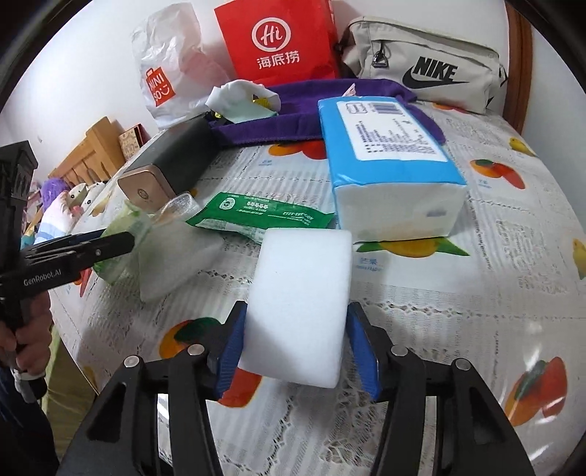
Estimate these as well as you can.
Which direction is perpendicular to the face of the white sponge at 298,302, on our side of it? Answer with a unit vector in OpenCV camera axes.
x=-0.19, y=-0.43, z=-0.88
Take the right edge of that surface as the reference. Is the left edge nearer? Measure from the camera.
no
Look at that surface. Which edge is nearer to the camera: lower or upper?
the lower edge
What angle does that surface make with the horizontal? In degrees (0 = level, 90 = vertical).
13 degrees
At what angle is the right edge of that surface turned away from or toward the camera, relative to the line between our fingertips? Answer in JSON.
{"direction": "toward", "degrees": 10}
